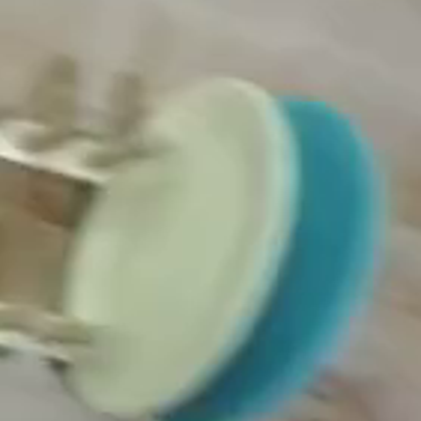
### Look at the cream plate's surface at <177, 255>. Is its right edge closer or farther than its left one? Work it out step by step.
Normal (right, down, forward): [-0.80, -0.30, -0.51]
Result: Closer

